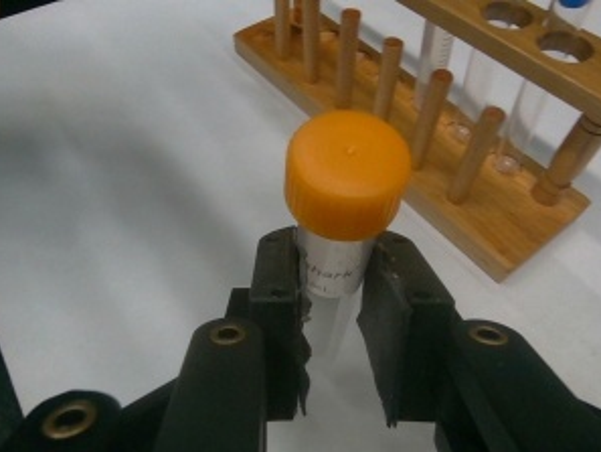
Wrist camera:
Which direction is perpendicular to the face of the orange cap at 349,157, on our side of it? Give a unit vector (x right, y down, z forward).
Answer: [0.01, -0.51, -0.86]
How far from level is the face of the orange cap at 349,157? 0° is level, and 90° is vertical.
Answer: 4°
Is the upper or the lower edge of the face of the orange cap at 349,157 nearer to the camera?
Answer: lower
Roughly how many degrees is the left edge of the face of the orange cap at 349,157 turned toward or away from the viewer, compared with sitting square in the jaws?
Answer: away by 1°
